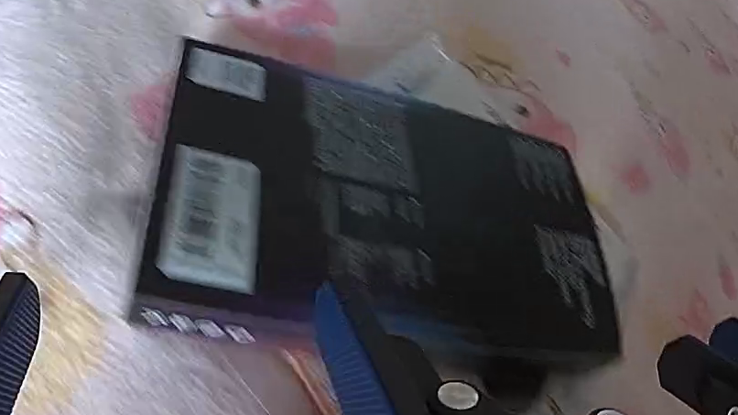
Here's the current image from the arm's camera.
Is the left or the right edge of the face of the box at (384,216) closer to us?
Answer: left
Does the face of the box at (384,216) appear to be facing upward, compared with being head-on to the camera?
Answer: yep
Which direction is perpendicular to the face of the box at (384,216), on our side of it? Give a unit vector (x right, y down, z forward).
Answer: x=0.45, y=-0.52, z=-0.73
